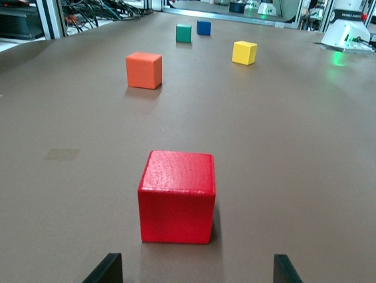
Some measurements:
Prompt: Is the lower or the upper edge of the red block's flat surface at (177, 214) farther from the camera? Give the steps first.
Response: Normal (right, down, forward): (-0.04, 0.44, -0.90)
Result: lower

